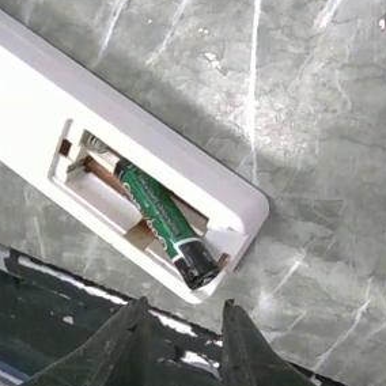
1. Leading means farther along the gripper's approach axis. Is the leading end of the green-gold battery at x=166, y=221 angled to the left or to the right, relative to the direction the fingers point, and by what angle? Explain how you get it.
Ends: upper x=123, y=158; lower x=208, y=282
Axis, lower to upper (right, down, forward): (-0.55, -0.77, 0.34)
Fingers: (0.02, -0.71, 0.70)
Result: to the left by 36°
